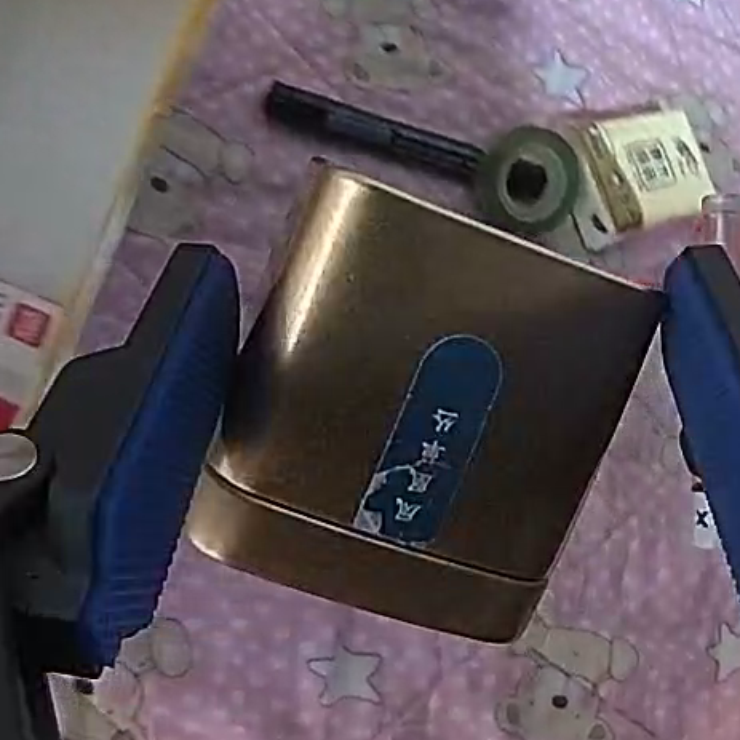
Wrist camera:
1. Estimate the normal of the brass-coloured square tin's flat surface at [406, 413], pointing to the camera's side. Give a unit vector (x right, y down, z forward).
(0.07, 0.25, -0.96)
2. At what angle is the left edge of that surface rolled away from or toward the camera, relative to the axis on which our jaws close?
toward by 8 deg
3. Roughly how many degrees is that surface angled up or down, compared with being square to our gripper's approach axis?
up by 22 deg
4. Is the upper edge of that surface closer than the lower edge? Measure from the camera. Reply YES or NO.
YES
